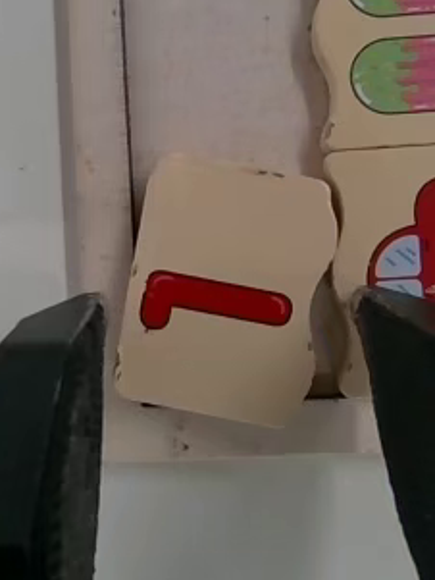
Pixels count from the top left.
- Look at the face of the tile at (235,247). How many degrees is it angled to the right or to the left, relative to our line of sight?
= 3° to the right
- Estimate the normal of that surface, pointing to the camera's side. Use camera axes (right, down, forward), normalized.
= (0.04, 0.01, -1.00)
